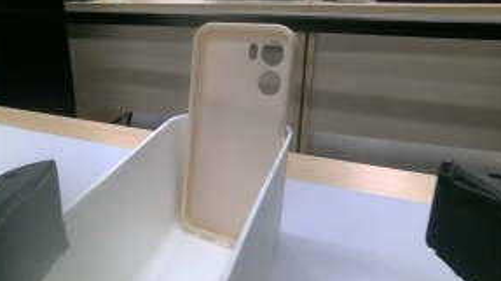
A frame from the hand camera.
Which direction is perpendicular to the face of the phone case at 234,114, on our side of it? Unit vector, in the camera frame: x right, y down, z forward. [-0.36, 0.18, -0.92]
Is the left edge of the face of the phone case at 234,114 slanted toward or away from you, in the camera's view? away
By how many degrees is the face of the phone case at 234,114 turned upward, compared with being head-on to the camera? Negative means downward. -8
